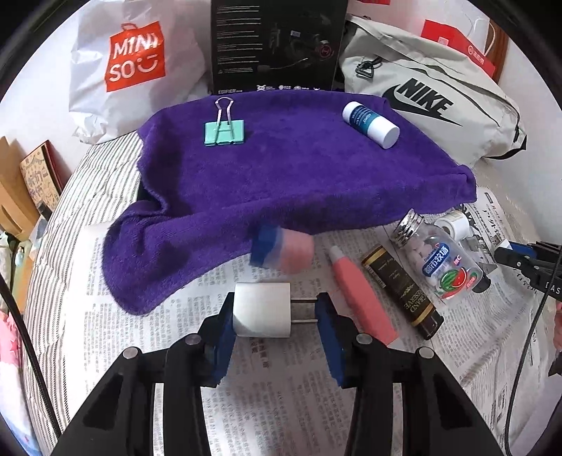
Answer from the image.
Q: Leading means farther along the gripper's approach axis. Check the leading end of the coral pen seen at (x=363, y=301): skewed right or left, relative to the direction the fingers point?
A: left
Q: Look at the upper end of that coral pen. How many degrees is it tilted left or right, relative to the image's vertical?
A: left by 31°
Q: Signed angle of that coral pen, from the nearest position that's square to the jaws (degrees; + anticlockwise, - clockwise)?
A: 35
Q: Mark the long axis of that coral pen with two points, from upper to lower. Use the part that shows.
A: (x=330, y=248) and (x=395, y=354)
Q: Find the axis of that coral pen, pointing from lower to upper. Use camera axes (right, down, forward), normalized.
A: (-0.42, -0.72, 0.55)
